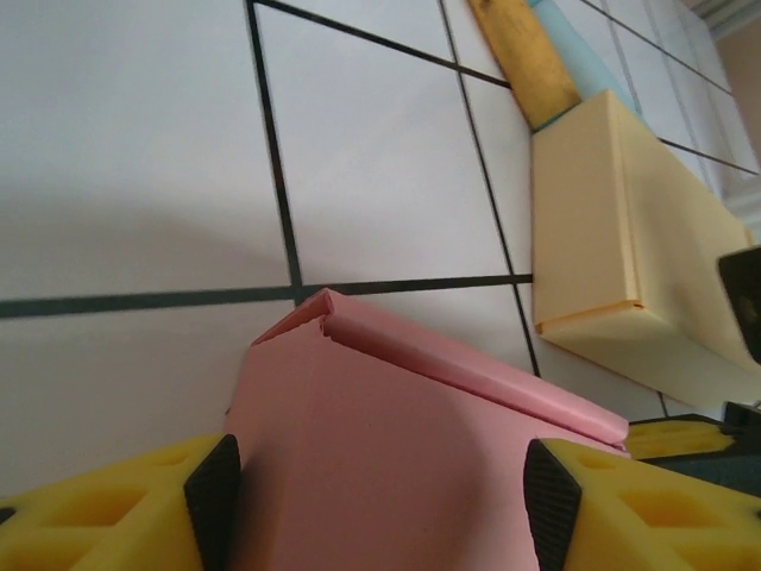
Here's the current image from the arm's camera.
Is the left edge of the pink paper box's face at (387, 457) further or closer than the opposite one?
closer
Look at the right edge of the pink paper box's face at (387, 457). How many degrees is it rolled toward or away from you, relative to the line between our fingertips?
36 degrees away
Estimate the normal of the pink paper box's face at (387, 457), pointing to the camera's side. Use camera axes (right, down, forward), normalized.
[0.59, -0.27, -0.76]
